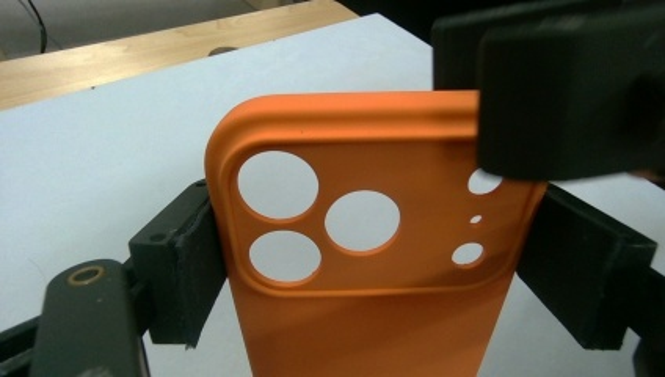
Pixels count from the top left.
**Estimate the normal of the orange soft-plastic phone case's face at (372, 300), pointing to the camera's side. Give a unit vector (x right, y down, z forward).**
(0.02, 0.47, -0.88)

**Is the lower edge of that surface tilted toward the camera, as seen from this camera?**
No.

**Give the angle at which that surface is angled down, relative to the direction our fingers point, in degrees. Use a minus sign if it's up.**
11

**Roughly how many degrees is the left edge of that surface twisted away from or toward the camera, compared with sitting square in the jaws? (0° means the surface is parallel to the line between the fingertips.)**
1 deg toward.

